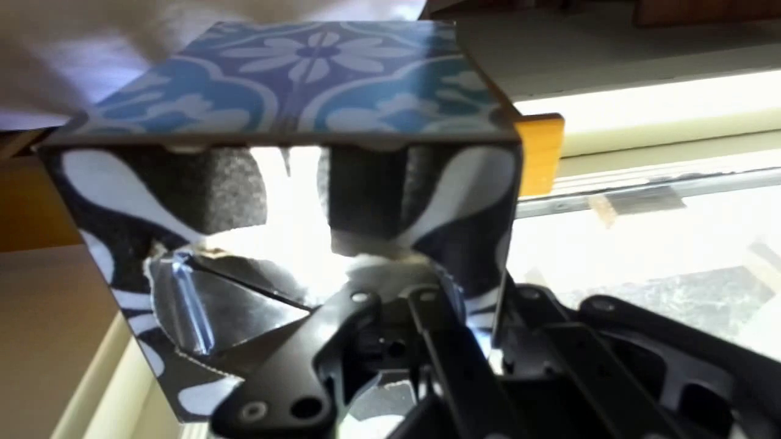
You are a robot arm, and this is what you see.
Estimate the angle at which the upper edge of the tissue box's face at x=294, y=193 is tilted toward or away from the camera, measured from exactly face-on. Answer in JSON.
{"direction": "toward", "degrees": 32}
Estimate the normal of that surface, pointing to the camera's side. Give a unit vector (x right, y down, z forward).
x=-0.02, y=0.56, z=-0.83
